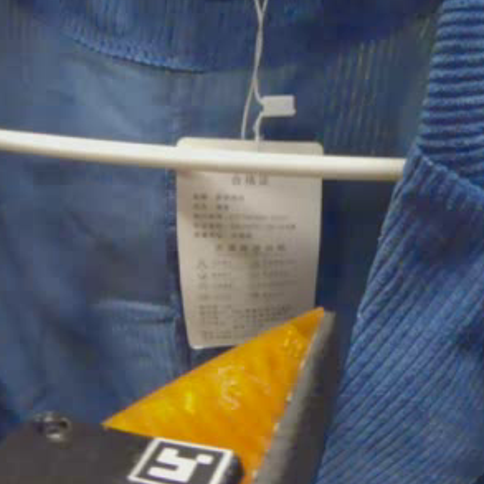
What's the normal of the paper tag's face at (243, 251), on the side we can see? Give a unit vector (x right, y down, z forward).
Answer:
x=-0.06, y=0.43, z=-0.90
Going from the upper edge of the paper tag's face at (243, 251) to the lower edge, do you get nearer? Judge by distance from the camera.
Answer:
no
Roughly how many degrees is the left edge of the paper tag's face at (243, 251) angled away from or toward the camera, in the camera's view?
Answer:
4 degrees away
